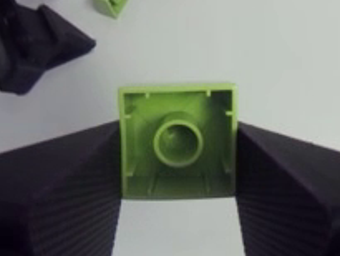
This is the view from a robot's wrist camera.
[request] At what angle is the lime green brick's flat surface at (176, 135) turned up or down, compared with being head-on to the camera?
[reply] Down by 10°
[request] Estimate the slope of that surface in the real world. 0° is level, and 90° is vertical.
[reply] 24°
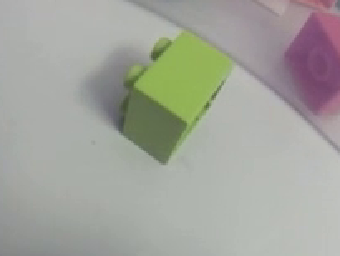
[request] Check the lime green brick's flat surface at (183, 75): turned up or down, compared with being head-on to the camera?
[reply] Up
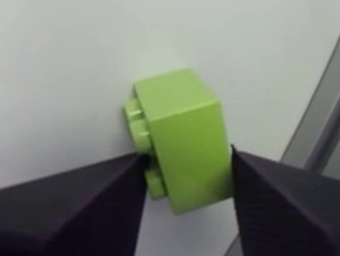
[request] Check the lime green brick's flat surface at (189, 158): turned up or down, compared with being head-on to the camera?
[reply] Down
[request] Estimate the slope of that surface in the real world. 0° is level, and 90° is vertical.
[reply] 6°
